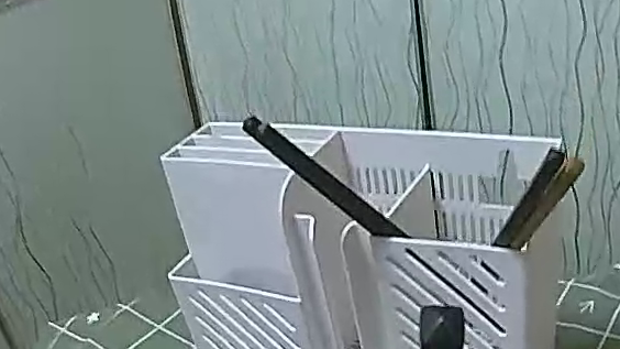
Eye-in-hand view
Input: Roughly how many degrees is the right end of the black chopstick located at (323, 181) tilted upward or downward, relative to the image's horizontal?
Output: down by 38 deg
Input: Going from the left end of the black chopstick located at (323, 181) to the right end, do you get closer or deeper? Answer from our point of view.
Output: deeper
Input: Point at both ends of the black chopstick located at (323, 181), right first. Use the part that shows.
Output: (402, 243) and (245, 119)
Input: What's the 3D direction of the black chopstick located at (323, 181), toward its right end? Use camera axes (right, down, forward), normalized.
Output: x=0.72, y=0.56, z=0.40
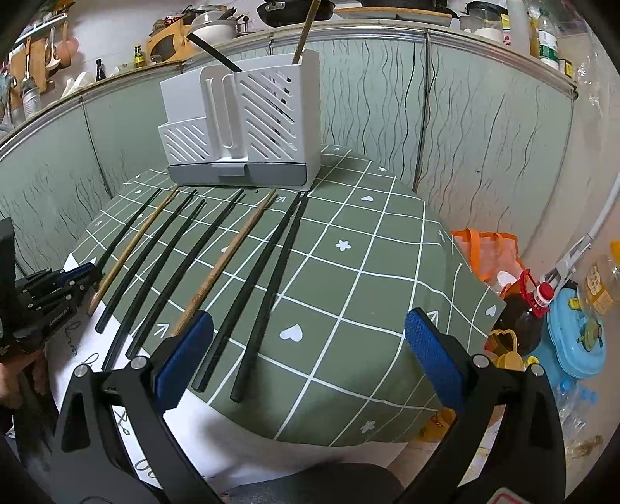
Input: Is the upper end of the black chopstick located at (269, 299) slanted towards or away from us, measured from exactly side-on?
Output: away
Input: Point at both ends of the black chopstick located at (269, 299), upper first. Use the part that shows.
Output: (306, 195) and (235, 402)
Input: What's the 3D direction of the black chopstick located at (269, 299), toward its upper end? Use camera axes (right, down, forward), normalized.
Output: x=0.17, y=-0.68, z=0.72
